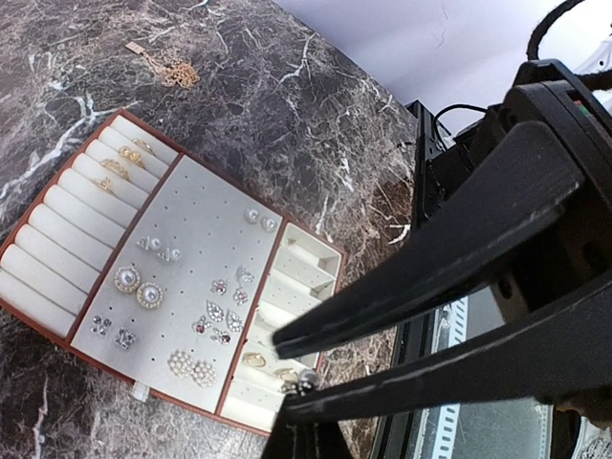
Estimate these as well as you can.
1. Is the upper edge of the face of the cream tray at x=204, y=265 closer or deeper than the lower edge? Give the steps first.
Normal (right, down, forward): x=0.54, y=-0.41, z=-0.73
Result: deeper
